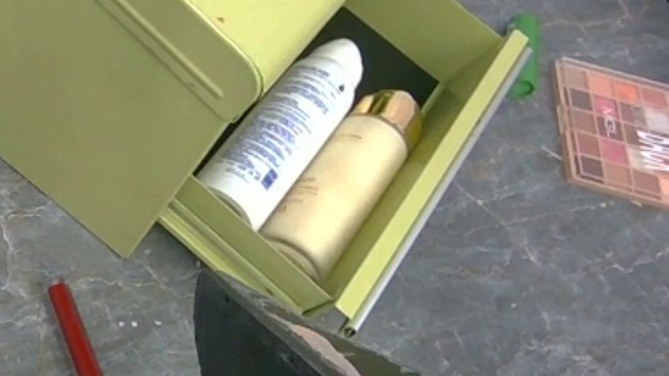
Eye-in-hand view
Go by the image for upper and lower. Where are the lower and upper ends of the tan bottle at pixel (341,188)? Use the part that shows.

(287,262) and (397,110)

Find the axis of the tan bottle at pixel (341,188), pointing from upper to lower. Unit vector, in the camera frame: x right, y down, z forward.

(-0.43, 0.64, -0.64)

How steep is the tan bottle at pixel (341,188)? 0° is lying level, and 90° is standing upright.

1 degree

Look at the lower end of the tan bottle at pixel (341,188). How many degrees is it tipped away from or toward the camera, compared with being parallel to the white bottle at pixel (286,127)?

away by 2 degrees

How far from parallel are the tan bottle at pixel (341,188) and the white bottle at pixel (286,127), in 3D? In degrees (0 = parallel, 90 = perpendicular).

2 degrees

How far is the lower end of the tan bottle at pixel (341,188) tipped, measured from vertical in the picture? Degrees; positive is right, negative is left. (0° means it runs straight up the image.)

-36

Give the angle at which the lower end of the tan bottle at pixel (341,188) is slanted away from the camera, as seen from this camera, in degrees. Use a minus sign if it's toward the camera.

-40

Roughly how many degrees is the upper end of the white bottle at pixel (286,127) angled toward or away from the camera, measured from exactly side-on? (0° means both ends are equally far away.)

away by 44 degrees

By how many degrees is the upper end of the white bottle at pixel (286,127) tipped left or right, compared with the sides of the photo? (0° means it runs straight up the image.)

right by 38 degrees

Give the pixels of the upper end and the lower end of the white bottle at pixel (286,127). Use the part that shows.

(353,42) and (223,207)

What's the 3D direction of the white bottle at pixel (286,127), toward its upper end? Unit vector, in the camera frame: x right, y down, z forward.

(0.40, -0.63, 0.66)

